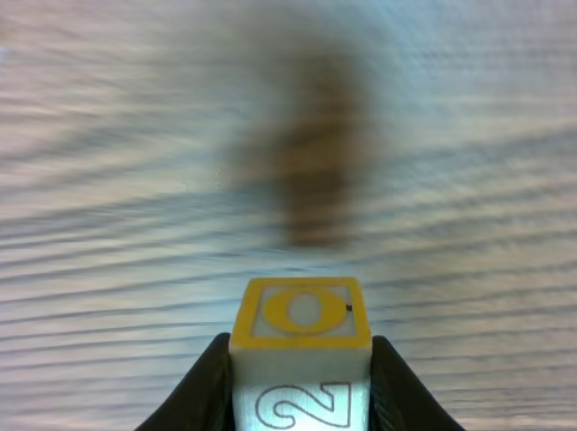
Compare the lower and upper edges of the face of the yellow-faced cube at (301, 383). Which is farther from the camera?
lower
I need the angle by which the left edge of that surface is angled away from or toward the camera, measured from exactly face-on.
0 degrees
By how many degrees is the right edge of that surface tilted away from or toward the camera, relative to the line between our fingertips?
away by 2 degrees
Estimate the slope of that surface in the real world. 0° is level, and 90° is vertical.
7 degrees
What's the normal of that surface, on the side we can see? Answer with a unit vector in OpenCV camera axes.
x=-0.04, y=0.21, z=-0.98
